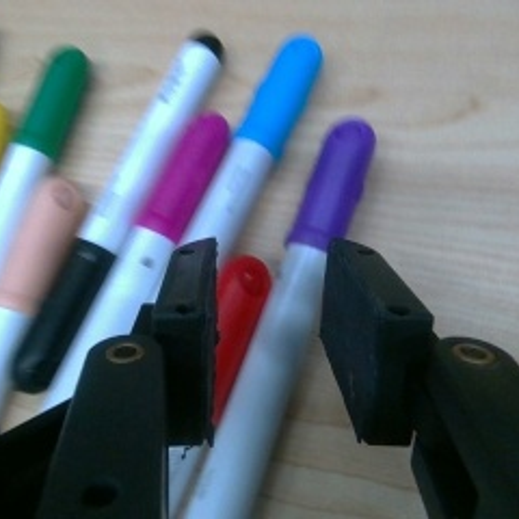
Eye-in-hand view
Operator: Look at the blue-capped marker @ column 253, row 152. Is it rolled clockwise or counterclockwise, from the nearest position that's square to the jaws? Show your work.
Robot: Ends: upper column 310, row 38; lower column 202, row 256
Axis, lower to upper (right, down, forward): x=0.41, y=-0.88, z=0.25
Fingers: x=-0.08, y=-0.31, z=0.95
Result: CW
